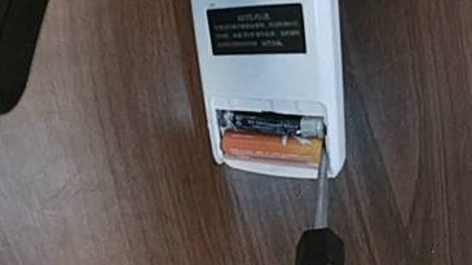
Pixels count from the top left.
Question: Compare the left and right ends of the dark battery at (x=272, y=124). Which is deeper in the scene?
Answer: the left end

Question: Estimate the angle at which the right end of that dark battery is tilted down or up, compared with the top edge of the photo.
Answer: down by 6 degrees

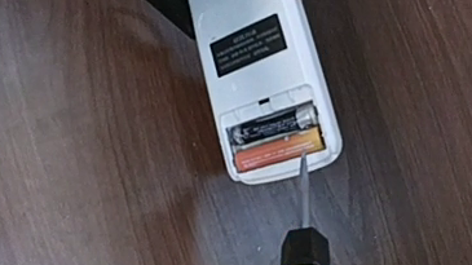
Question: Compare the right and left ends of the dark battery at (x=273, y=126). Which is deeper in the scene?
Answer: the left end

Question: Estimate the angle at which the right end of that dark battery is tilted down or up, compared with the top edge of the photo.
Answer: up by 16 degrees

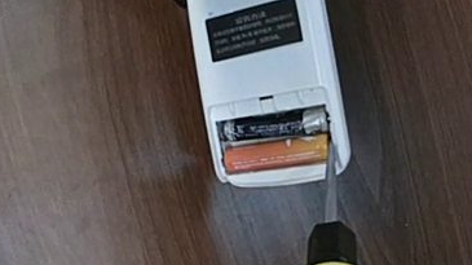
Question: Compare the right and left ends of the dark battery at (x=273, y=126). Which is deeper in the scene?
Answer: the left end

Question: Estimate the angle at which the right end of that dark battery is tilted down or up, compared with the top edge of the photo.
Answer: up by 8 degrees

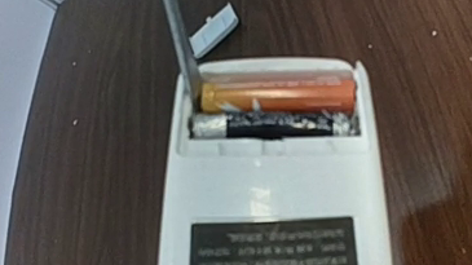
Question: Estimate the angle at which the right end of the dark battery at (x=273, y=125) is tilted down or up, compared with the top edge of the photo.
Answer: 0 degrees

